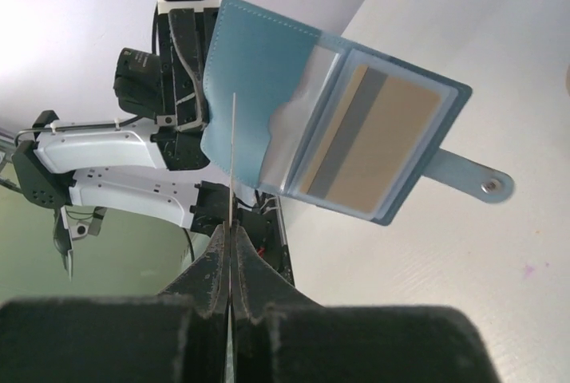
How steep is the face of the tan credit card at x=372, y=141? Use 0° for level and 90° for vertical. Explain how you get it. Normal (right, down, forward): x=-0.05, y=0.50, z=-0.86
Up: x=-0.84, y=-0.33, z=-0.42
Result: 76 deg.
